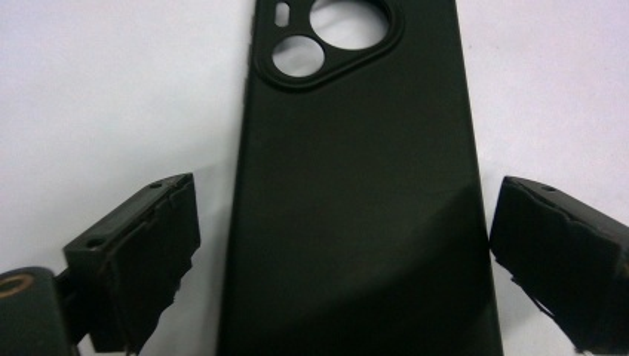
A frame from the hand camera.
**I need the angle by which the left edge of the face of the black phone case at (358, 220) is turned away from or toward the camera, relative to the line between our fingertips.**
1° toward

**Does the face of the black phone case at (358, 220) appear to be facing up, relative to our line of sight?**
Yep

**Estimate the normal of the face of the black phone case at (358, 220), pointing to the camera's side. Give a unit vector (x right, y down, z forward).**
x=0.02, y=-0.28, z=-0.96

